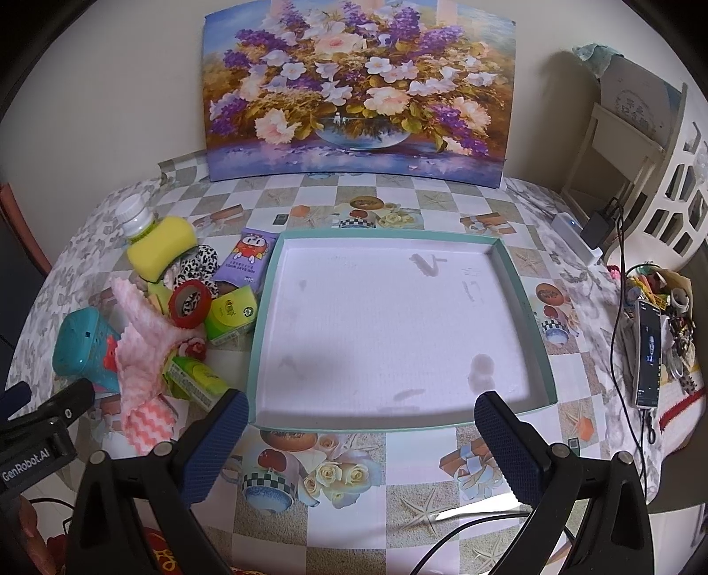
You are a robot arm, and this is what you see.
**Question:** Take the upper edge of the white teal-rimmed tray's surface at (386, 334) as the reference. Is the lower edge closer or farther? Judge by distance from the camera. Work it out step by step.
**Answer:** Normal (right, down, forward): (0.01, -0.61, -0.79)
Result: Closer.

